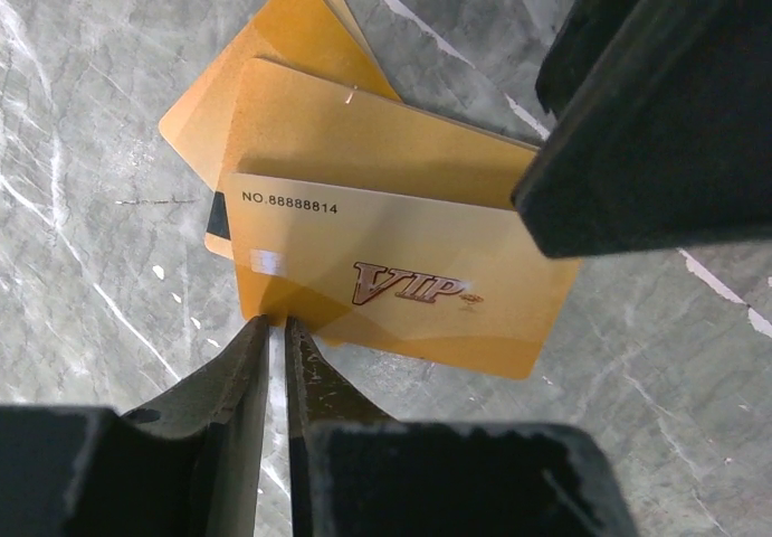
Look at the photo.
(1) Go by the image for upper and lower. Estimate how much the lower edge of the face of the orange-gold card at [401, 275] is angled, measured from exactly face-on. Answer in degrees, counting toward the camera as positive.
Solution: -30
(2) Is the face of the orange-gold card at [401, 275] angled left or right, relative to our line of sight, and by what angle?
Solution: 0°
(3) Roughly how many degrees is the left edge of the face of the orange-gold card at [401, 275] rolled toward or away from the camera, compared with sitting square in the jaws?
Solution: Away from the camera by 10°
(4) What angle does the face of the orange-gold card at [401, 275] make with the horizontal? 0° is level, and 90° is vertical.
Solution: 5°
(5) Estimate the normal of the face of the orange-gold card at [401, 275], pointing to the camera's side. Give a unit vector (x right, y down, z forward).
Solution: [-0.03, 0.48, -0.88]
